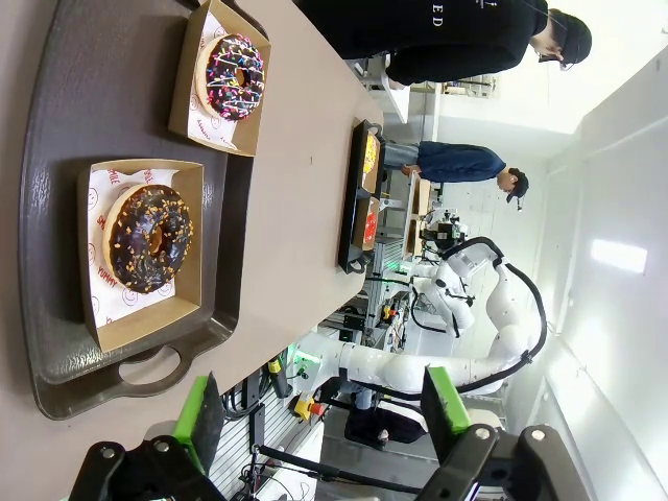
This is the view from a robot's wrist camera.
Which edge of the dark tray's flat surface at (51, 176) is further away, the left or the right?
Right.

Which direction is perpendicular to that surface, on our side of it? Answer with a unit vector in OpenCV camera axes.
[0.94, 0.15, -0.31]

